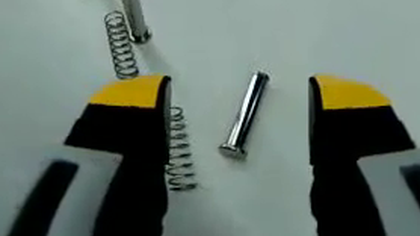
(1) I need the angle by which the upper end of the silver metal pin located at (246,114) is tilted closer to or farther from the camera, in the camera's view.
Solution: Farther from the camera by 27 degrees
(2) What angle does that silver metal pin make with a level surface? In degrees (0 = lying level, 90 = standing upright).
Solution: 5 degrees
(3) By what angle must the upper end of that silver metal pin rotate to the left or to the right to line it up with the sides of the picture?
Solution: Turn it to the left by 20 degrees
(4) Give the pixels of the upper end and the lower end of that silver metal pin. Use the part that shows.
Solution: (261,71) and (230,157)
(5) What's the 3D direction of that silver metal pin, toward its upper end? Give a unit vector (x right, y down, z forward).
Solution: x=0.37, y=-0.84, z=0.39
